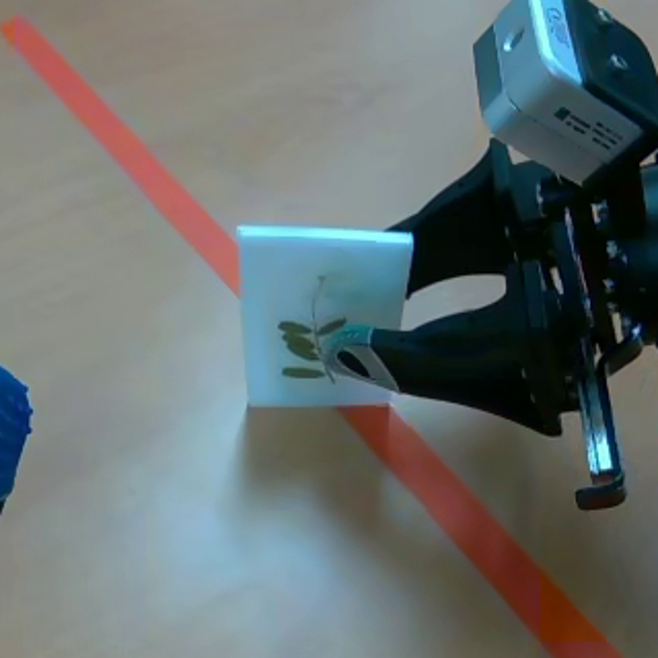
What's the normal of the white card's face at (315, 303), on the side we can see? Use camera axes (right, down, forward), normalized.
[0.01, 0.72, -0.70]

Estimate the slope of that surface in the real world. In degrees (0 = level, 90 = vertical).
83 degrees.

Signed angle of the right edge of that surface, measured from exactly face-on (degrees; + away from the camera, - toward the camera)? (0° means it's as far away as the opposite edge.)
0

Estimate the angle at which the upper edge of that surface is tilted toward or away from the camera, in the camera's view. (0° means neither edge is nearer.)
44 degrees toward.

